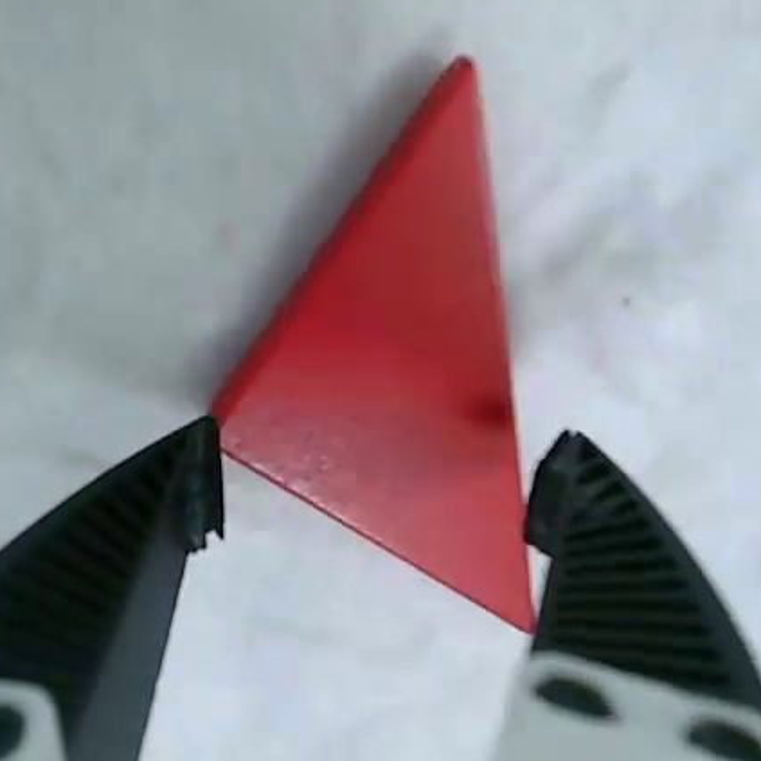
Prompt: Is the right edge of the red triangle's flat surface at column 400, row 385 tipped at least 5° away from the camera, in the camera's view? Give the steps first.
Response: Normal (right, down, forward): x=0.21, y=0.36, z=-0.91
Result: Yes

